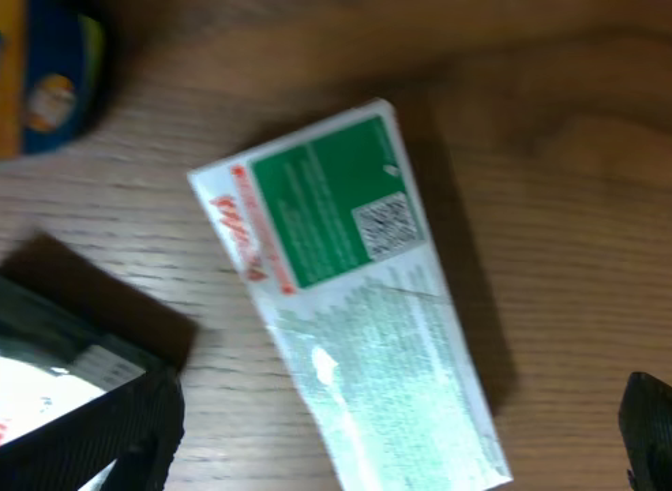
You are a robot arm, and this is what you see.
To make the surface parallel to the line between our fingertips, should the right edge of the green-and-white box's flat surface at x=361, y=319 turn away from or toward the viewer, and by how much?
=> Turn it toward the viewer by 7°.
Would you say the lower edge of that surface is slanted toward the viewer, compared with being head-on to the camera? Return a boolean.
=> False
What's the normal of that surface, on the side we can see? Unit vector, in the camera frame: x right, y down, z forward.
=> [-0.03, 0.24, -0.97]
